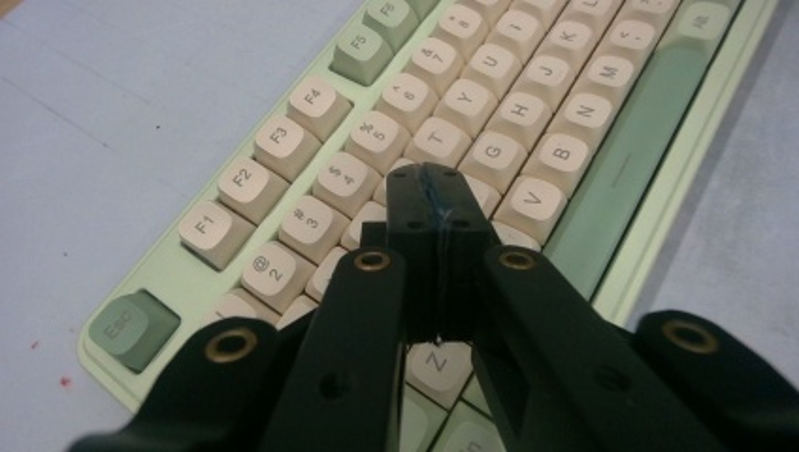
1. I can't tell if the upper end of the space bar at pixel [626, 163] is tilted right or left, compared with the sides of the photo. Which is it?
right
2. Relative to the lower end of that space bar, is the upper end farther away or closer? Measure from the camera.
farther away
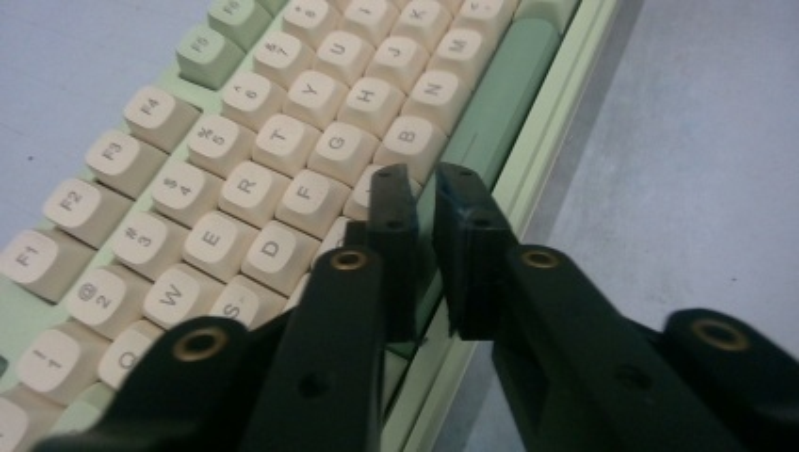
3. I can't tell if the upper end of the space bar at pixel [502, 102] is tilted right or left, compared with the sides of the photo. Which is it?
right
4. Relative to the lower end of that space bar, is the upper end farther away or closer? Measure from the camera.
farther away
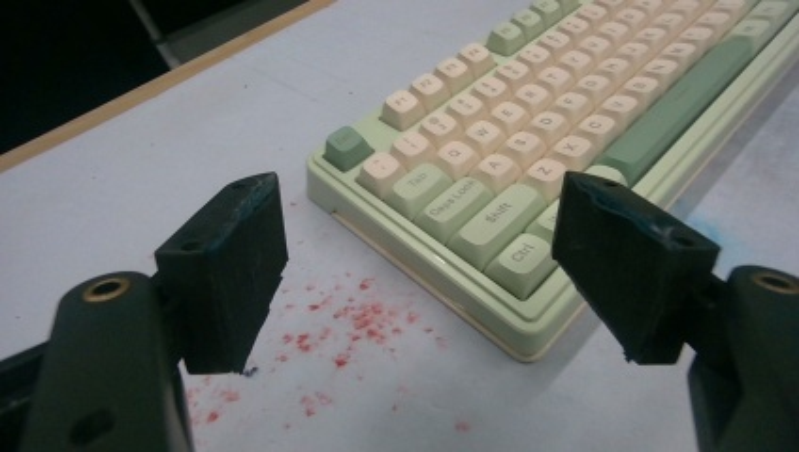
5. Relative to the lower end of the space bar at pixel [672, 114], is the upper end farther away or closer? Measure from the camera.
farther away
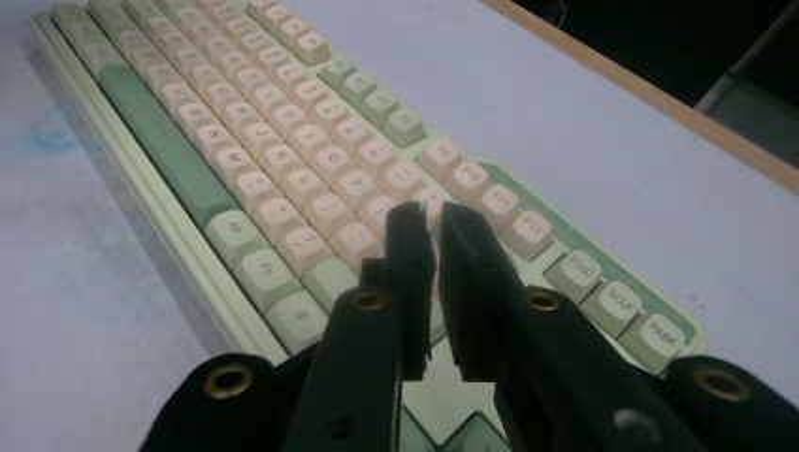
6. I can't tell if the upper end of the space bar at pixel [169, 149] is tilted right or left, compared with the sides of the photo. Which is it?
left
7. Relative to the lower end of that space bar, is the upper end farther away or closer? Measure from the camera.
farther away
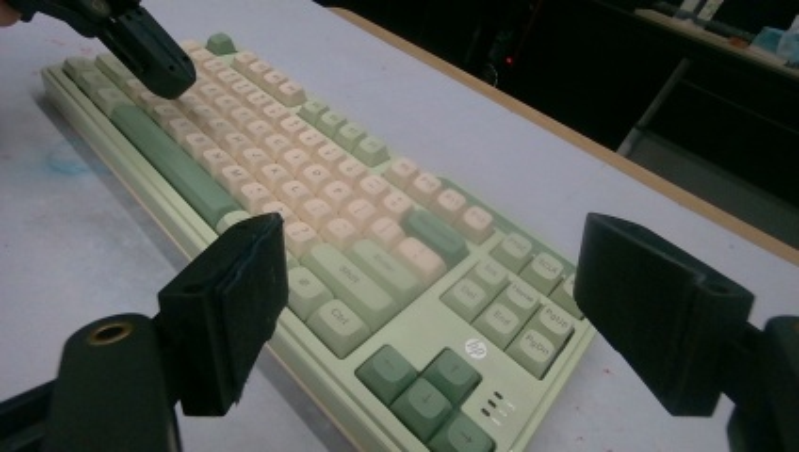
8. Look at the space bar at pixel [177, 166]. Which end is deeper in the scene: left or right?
the left end
